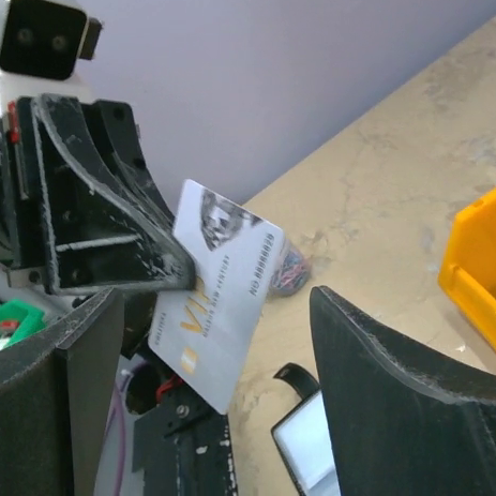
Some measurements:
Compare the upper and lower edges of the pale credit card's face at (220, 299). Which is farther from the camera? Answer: the lower edge
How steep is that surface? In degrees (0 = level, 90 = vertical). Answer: 45°
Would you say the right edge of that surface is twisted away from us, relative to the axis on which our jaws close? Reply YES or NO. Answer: NO
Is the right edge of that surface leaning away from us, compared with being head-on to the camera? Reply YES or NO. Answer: NO
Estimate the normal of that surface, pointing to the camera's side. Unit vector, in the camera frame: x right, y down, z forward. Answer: [-0.64, 0.12, -0.76]
